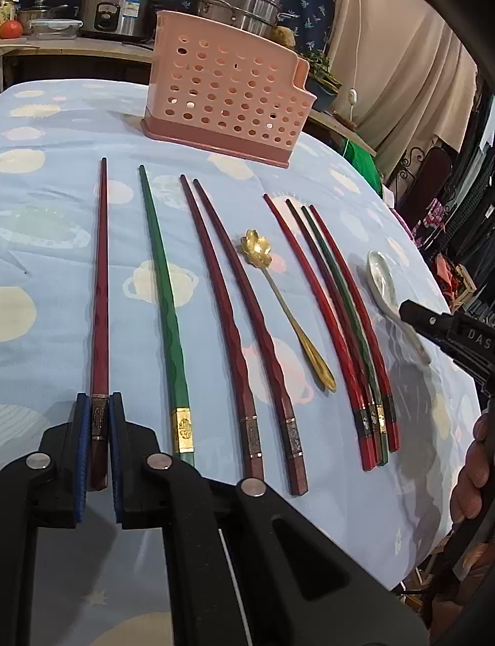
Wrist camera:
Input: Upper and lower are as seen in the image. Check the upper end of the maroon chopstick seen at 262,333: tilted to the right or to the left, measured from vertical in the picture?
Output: left
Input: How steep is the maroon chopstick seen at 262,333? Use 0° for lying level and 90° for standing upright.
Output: 0°
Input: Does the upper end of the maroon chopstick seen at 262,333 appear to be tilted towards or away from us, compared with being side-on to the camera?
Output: away
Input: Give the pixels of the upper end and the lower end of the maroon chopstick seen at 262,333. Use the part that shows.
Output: 194,180 and 299,495
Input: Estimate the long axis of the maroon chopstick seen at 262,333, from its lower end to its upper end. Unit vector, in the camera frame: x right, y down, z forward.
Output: (-0.30, -0.85, 0.43)
